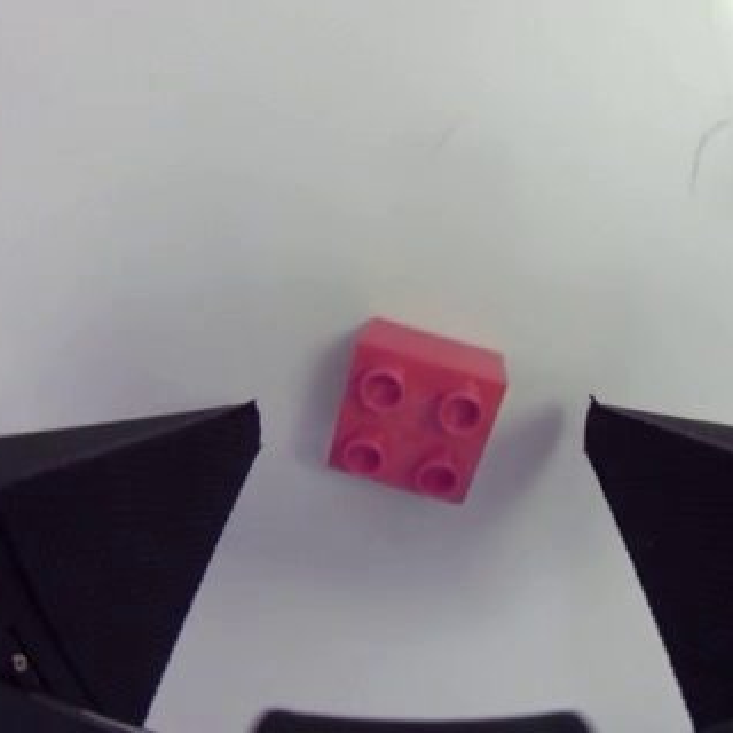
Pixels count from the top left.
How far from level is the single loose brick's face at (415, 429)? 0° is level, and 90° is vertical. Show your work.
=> Normal (right, down, forward): [-0.18, 0.34, -0.92]
Up: [-0.18, 0.33, -0.93]
Result: 1°
